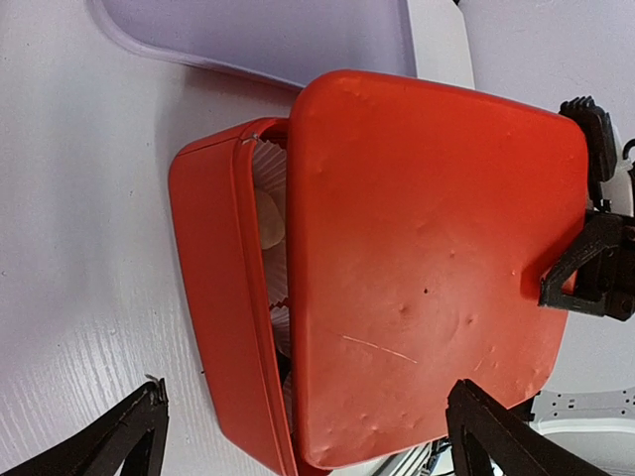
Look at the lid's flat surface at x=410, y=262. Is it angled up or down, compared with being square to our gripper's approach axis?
Up
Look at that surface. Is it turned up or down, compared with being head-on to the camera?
Down
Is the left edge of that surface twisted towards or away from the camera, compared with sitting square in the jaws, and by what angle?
Towards the camera by 15°
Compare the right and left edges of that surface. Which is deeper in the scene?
The right edge
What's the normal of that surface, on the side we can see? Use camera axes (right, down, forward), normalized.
[0.27, 0.17, -0.95]
